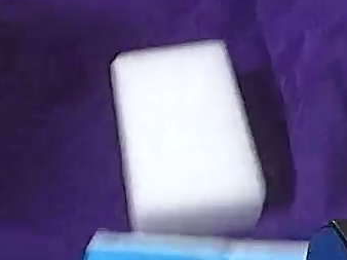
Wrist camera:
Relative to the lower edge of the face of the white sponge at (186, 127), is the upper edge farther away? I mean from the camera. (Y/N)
Y
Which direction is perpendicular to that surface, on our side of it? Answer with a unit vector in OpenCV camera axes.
[-0.03, -0.59, -0.81]
